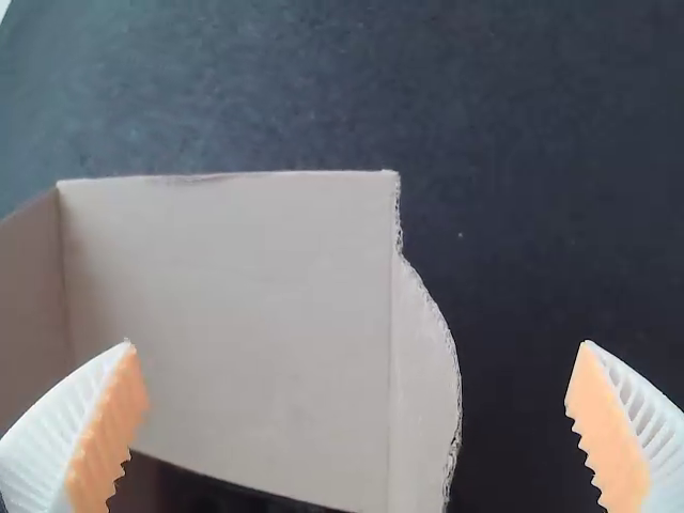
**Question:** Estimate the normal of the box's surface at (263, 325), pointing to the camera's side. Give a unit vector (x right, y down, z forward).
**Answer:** (-0.34, 0.14, -0.93)

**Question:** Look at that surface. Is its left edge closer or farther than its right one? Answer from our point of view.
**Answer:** farther

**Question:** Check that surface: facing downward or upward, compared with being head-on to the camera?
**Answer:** downward

